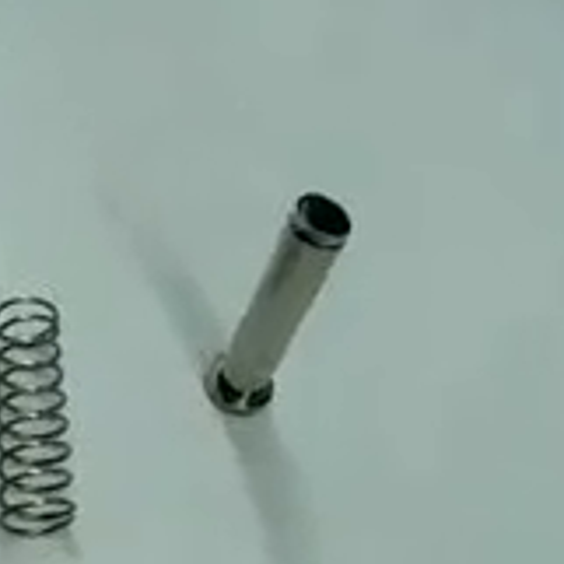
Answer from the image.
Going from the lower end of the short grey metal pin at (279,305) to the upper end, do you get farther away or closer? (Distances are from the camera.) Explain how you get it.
Ends: upper (329,199); lower (226,411)
Axis, lower to upper (right, down, forward): x=0.32, y=-0.65, z=-0.70
Result: Closer
